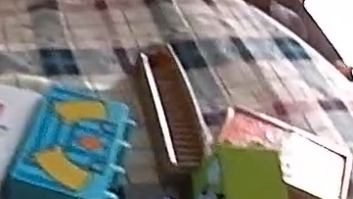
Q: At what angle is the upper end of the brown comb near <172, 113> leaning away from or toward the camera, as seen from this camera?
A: Away by 47 degrees
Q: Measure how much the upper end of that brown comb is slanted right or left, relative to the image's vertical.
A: Left by 14 degrees
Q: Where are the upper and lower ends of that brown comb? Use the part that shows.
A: <154, 47> and <186, 181>
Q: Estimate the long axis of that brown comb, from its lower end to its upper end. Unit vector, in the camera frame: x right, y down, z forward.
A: x=-0.17, y=-0.65, z=0.74
